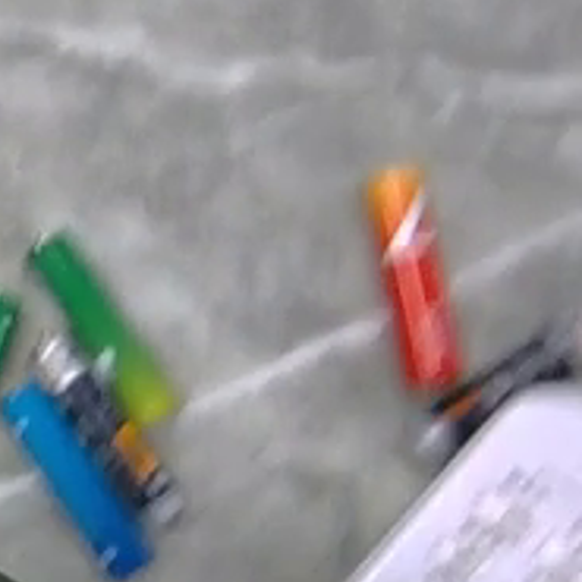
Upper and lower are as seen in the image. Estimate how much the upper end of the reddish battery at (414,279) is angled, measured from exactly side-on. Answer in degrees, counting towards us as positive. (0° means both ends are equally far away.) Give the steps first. Ends: upper (390,168); lower (439,391)
Axis, lower to upper (right, down, forward): [-0.18, -0.98, 0.11]
Result: -6
